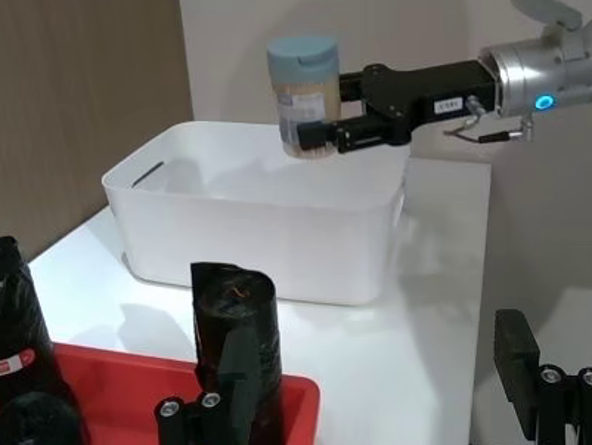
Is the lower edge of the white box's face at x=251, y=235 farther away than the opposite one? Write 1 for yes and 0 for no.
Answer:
1
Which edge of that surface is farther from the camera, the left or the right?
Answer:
left
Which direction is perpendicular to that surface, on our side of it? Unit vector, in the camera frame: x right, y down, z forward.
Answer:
(-0.28, 0.55, -0.79)
